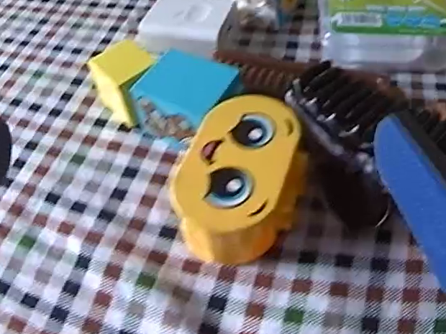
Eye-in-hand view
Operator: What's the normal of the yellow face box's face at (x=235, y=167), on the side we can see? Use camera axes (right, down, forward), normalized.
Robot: (-0.08, -0.55, -0.83)
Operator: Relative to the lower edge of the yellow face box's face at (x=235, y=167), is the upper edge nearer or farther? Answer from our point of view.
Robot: Farther
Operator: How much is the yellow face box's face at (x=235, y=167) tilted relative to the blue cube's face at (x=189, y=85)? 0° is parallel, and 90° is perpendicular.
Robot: 1 degree
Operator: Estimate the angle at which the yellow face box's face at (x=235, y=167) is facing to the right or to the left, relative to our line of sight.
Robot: To the left by 4 degrees
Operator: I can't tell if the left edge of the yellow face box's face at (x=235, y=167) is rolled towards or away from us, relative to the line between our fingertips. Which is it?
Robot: Away from us
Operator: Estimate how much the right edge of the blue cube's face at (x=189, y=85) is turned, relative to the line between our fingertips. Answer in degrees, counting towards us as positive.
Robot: 9
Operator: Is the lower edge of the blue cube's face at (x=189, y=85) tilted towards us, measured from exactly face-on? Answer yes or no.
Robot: Yes
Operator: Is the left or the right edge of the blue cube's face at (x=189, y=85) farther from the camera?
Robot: The left edge
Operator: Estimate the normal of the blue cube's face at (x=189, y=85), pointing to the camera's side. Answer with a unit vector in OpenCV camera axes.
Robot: (-0.09, -0.54, -0.84)
